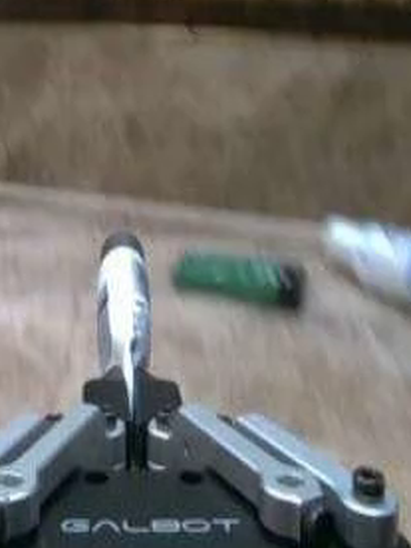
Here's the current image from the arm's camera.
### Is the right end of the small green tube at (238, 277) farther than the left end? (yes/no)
No.

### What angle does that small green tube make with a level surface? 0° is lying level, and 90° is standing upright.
7 degrees.

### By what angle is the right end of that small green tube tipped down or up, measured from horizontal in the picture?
Down by 10 degrees.

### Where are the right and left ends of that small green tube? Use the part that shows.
(304, 288) and (174, 266)

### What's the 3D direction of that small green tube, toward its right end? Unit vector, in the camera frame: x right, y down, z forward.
x=0.95, y=0.11, z=-0.31

